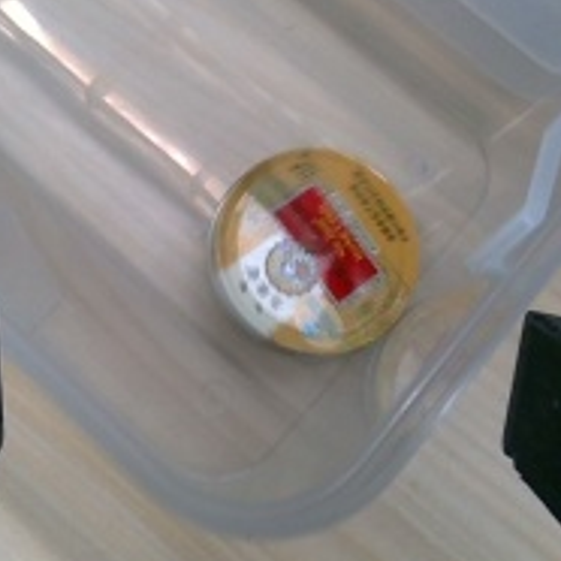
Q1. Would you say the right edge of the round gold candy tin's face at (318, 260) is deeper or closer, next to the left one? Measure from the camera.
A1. Deeper.

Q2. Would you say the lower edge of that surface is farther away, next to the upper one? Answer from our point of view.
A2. No.

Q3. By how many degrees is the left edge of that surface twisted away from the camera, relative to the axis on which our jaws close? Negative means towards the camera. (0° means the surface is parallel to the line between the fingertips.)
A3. 3

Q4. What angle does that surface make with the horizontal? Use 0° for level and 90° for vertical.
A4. 7°.

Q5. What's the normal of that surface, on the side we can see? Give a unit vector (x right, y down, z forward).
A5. [0.10, -0.17, -0.98]

